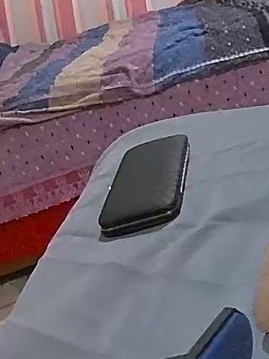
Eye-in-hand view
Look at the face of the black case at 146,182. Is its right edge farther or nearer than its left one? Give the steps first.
Normal (right, down, forward): (-0.34, -0.84, -0.42)
Result: Nearer

